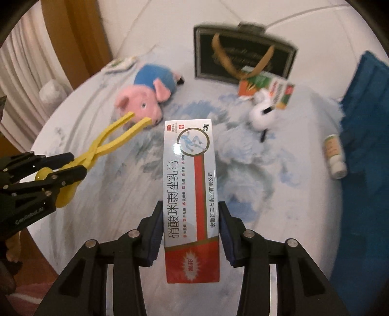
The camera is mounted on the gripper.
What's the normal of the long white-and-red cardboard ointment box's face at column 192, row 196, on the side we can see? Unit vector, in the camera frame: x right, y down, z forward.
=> (0.00, -0.34, -0.94)
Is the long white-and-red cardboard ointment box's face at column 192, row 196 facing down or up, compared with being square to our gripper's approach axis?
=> Up.
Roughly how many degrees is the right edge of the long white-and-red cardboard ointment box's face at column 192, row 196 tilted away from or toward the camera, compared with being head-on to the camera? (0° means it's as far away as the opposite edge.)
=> 0 deg.
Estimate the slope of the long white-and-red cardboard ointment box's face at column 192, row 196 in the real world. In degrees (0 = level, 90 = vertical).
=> 12 deg.
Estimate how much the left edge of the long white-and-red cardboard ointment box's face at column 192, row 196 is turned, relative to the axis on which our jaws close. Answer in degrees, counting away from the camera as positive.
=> 1
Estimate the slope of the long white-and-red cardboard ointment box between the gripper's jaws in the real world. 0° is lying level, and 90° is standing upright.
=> 12 deg.
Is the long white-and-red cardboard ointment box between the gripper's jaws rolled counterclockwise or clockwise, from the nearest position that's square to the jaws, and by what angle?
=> 0 deg.
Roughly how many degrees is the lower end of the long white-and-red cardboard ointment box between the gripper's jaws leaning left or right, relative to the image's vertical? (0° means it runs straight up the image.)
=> 0 deg.
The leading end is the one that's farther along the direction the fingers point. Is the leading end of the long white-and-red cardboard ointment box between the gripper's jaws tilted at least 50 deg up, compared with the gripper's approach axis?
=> Yes.
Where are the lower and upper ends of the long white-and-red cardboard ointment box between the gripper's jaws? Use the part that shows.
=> column 191, row 283 and column 191, row 119
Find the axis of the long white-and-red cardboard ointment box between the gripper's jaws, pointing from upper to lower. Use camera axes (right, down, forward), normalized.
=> (0.01, 0.94, -0.34)
